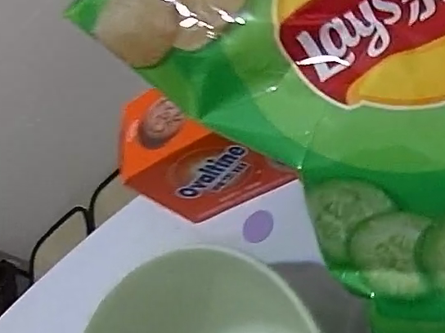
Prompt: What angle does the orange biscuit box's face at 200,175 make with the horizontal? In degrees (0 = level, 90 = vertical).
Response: 90 deg

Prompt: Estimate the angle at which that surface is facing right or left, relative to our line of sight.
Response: 6 deg right

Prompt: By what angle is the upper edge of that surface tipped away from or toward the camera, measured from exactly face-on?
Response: 54 deg toward

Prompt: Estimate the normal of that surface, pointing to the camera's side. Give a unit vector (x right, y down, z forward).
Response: x=0.08, y=0.80, z=-0.60

